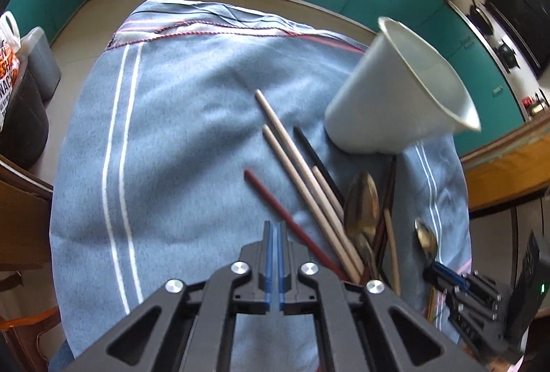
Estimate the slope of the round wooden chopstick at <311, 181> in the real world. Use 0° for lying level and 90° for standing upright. 1°.
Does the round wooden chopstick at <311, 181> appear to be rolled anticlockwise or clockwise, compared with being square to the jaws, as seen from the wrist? Anticlockwise.
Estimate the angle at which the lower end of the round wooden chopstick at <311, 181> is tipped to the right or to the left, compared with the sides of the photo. 30° right.
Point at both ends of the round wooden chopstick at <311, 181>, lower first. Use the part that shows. <362, 273> and <255, 90>
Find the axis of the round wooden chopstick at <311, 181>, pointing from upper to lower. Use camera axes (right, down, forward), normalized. [0.50, 0.86, -0.04]
